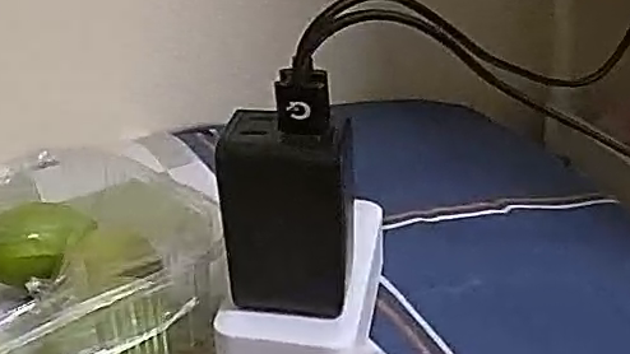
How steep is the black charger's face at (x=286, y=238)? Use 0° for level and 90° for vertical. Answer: 89°.
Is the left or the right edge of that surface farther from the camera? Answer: Left.
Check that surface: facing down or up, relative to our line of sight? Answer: Down.
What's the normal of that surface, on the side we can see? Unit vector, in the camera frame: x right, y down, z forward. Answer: (-0.10, 0.43, -0.90)
